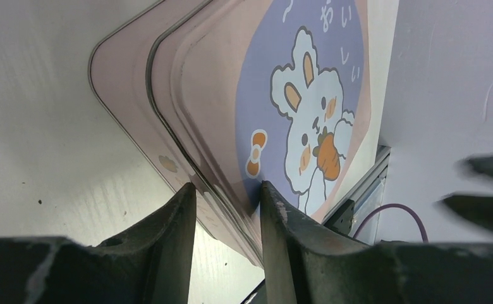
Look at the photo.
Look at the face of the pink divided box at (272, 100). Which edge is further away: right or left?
right

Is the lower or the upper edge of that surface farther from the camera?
lower

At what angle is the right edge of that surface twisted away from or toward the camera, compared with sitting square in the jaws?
away by 47 degrees

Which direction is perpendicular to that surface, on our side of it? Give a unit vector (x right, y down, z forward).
[0.77, 0.22, -0.61]

